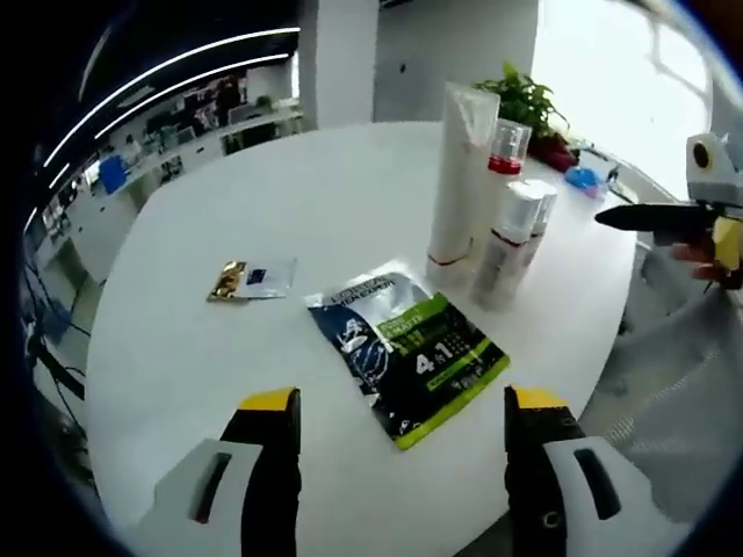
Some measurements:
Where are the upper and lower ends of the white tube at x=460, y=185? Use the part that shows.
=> x=474, y=87 and x=439, y=285
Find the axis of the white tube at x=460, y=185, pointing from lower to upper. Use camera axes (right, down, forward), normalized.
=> [-0.01, -0.75, -0.66]
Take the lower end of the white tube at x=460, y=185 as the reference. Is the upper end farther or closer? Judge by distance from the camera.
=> closer
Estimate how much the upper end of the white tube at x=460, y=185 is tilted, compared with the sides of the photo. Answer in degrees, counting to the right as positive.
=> 10
